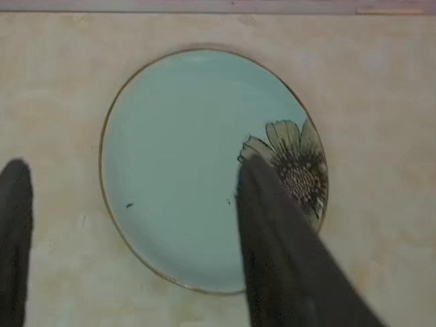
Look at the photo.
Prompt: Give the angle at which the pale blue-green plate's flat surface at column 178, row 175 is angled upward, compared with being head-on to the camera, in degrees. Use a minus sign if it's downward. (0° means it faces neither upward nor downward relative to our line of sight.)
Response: 18

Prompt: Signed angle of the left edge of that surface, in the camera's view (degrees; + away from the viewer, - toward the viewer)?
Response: 0

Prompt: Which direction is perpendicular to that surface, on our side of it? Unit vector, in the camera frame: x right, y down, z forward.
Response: (0.06, -0.34, -0.94)

